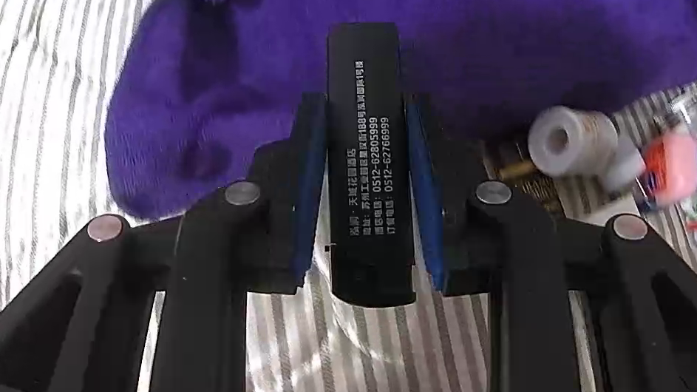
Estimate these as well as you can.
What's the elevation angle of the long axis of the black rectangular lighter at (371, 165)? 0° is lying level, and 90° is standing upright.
5 degrees
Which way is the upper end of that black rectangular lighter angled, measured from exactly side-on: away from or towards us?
away from us
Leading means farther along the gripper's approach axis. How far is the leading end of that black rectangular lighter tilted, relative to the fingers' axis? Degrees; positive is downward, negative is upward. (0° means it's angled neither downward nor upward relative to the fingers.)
-43
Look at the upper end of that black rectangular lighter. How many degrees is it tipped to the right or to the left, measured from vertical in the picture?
to the left by 3 degrees
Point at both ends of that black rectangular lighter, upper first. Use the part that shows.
(364, 22) and (379, 307)
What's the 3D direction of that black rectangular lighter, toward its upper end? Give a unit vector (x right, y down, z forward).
[-0.04, -1.00, 0.09]
